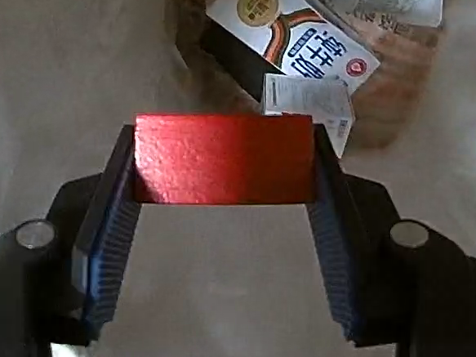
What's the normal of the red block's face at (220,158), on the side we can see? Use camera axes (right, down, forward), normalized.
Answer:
[0.01, 0.11, -0.99]
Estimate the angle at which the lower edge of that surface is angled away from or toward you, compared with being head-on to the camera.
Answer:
4 deg away.
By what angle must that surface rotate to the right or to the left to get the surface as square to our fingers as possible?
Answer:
Turn it 2 deg right.
